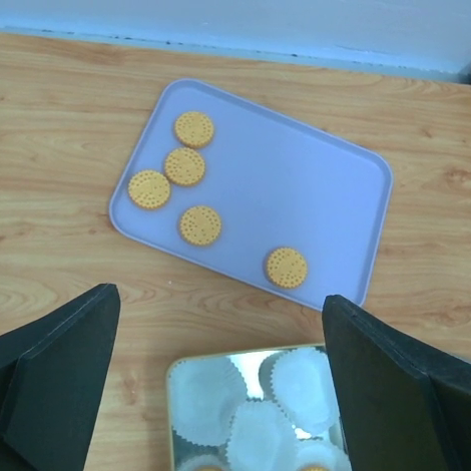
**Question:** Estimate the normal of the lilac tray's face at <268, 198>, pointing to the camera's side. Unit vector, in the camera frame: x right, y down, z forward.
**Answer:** x=0.19, y=-0.30, z=-0.93

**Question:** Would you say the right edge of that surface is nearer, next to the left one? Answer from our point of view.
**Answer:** no

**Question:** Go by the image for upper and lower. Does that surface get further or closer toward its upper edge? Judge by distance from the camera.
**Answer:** further

